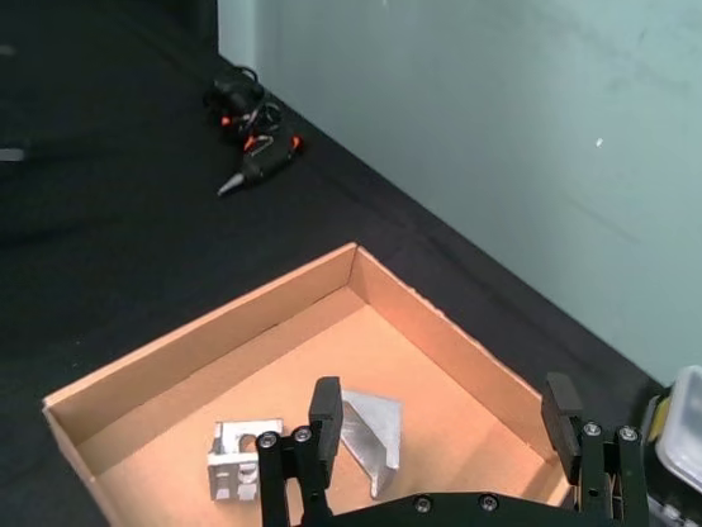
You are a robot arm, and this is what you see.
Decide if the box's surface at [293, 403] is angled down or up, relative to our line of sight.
up
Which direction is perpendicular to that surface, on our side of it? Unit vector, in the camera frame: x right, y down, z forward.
[0.20, -0.70, -0.69]
